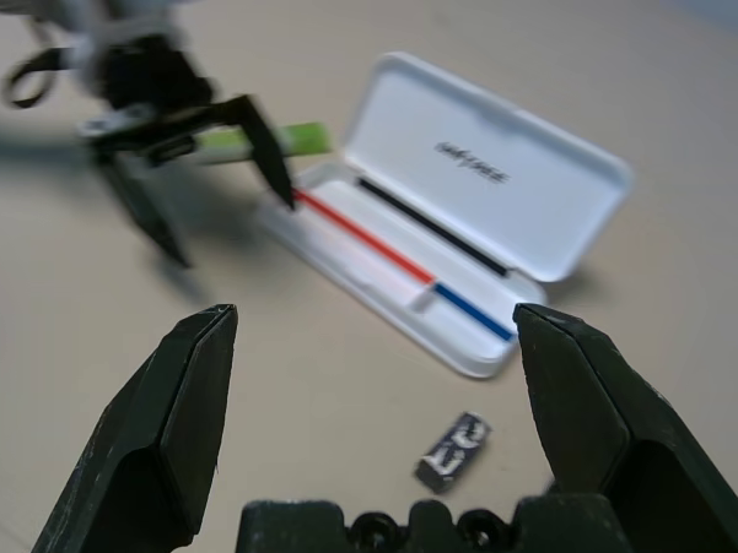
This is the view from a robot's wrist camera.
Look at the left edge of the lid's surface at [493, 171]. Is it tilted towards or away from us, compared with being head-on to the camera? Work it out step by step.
Normal (right, down, forward): [-0.52, 0.18, -0.84]
Result: away from us

